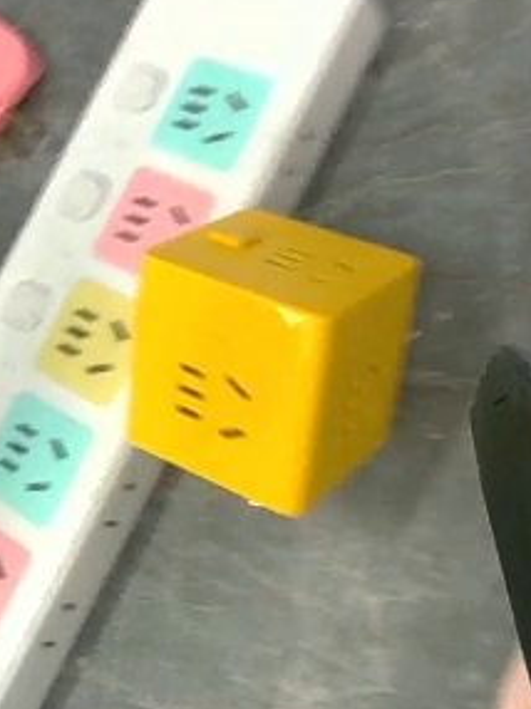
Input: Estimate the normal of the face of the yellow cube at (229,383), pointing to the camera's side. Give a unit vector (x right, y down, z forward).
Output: [-0.52, 0.29, -0.81]
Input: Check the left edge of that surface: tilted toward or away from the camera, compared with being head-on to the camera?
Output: away from the camera
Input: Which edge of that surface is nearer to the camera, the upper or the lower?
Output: the upper edge
